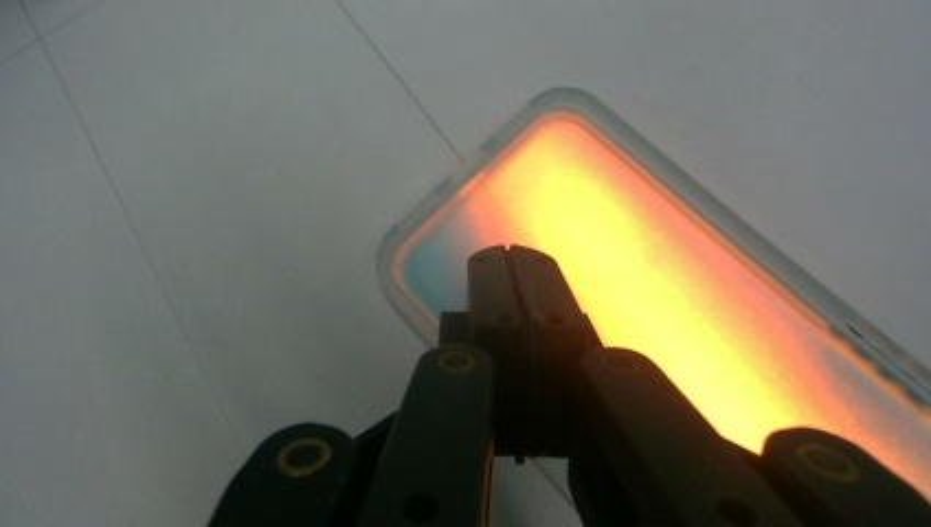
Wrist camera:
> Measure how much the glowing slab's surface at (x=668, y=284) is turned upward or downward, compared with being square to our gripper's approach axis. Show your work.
Normal (right, down, forward): [-0.12, -0.24, -0.96]
Fingers: [-0.01, -0.31, 0.95]
Result: up by 32 deg
